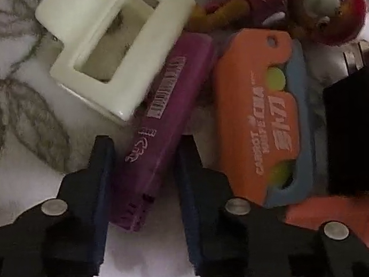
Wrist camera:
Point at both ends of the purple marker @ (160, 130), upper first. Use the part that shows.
(197, 31) and (120, 227)

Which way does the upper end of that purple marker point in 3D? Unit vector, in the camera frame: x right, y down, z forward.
[0.34, -0.93, 0.14]

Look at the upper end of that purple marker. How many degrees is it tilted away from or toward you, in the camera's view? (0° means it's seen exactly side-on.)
away from me by 9°

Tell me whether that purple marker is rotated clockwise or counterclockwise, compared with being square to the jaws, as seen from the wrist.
clockwise

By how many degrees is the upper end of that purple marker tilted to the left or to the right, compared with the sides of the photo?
to the right by 21°

